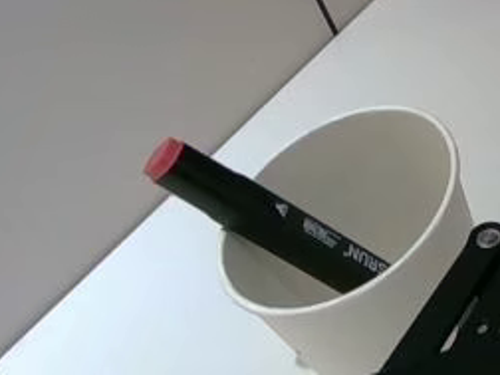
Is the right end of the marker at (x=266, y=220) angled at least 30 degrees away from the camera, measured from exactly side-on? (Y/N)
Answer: N
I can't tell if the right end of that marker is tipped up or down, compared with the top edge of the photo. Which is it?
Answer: down
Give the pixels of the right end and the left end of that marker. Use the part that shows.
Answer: (x=376, y=287) and (x=154, y=151)
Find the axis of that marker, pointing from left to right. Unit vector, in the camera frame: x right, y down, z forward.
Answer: x=0.80, y=0.54, z=0.25
